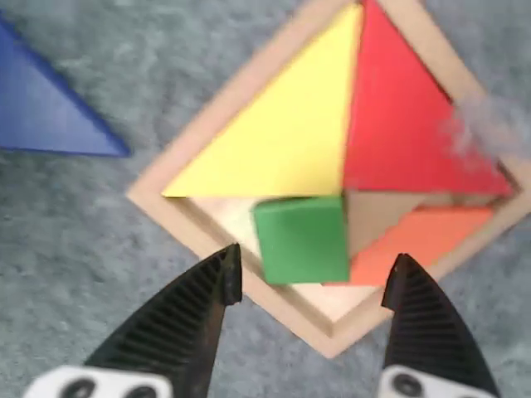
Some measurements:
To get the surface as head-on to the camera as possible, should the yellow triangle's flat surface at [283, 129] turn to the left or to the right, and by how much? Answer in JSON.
{"turn": "left", "degrees": 3}
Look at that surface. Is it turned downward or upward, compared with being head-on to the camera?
Down.
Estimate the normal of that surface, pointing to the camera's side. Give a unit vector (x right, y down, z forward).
x=0.01, y=0.34, z=-0.94
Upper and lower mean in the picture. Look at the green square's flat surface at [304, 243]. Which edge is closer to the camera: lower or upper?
Upper.
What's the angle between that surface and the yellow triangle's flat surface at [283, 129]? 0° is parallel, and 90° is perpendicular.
7°.
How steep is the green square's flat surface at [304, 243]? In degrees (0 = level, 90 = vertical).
6°.
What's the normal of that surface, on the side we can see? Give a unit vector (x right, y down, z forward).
x=-0.11, y=0.32, z=-0.94
